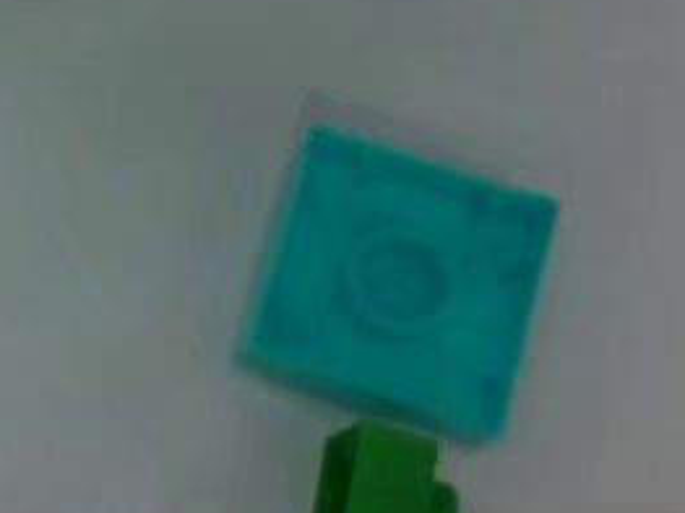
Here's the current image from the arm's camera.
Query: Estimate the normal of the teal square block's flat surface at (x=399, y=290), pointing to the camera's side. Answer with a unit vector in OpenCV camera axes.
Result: (0.27, -0.26, -0.93)
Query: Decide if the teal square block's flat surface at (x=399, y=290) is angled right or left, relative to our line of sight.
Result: Right
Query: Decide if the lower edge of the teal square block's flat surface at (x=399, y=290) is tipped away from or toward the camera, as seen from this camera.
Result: Toward
